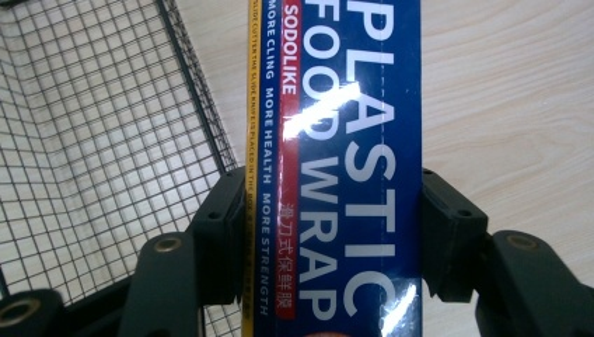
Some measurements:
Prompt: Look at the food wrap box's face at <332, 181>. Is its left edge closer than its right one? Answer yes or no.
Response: Yes.

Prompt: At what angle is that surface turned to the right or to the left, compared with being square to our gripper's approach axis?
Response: 5° right.

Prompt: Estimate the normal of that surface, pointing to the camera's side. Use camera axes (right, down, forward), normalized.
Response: [0.09, -0.09, -0.99]

